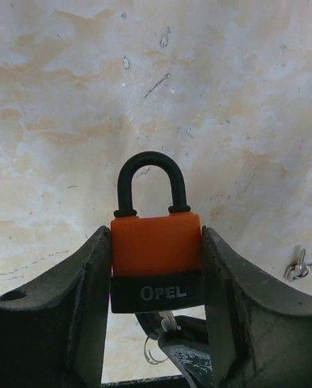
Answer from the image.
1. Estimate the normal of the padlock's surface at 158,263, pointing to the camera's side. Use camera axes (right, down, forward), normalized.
x=0.08, y=-0.09, z=-0.99
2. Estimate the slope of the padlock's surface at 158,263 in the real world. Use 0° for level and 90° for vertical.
37°
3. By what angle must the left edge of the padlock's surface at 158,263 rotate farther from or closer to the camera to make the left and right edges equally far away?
turn it farther from the camera by 5°
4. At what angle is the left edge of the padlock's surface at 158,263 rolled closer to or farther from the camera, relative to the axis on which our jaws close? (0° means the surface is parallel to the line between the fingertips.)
closer by 6°
